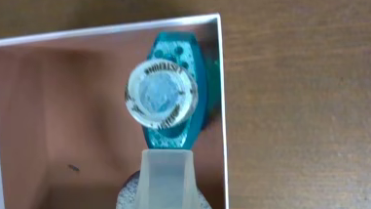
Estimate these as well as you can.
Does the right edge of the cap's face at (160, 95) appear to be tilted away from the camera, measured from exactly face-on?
no
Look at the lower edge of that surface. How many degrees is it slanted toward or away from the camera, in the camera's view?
0°
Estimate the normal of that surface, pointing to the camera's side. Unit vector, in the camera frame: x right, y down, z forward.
x=-0.12, y=0.03, z=-0.99
